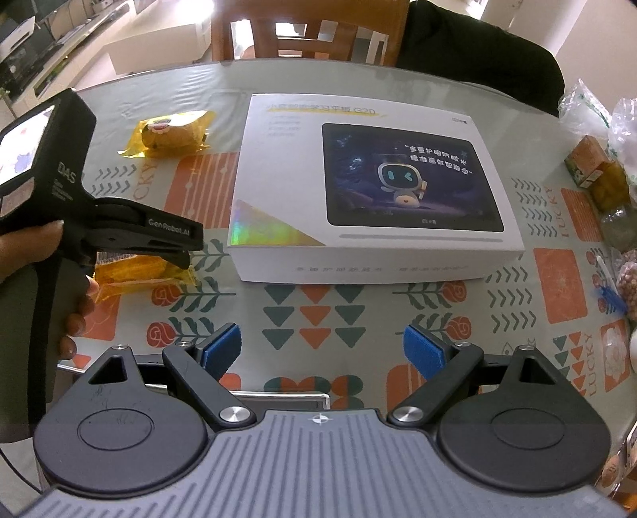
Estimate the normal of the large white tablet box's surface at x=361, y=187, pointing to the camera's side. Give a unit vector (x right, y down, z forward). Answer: (0.08, -0.39, -0.92)
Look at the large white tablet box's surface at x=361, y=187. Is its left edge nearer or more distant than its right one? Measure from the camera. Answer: Nearer
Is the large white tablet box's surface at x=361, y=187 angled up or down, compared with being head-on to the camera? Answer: Up
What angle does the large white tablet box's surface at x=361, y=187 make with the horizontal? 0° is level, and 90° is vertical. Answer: 0°
